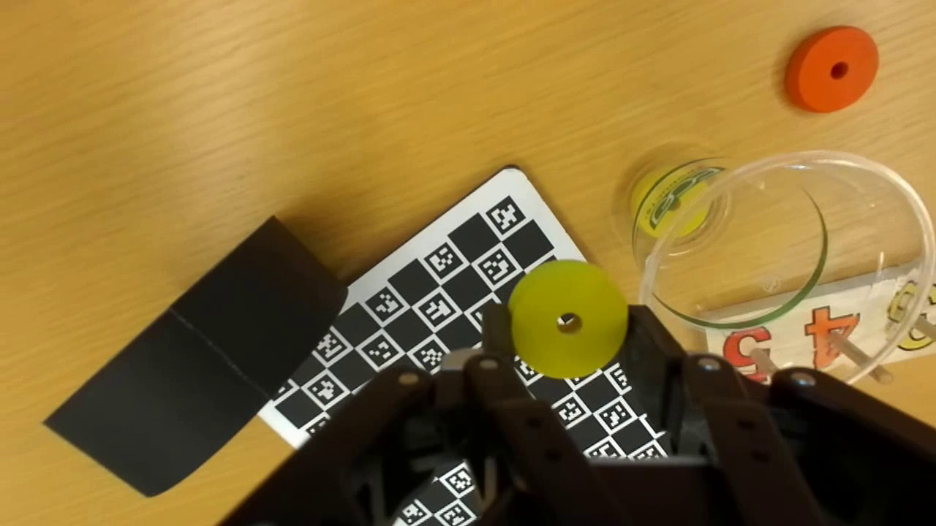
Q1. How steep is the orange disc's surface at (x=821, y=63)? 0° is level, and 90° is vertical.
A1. 1 degree

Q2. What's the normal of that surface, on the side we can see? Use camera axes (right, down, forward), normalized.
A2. (-0.01, 0.40, -0.92)

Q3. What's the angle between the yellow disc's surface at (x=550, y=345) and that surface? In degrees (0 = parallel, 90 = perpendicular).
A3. 14 degrees

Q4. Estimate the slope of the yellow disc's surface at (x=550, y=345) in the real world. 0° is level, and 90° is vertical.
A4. 12 degrees

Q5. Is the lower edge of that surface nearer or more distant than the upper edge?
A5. more distant

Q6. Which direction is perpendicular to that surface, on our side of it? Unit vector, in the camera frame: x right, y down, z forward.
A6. (-0.01, 0.17, -0.98)

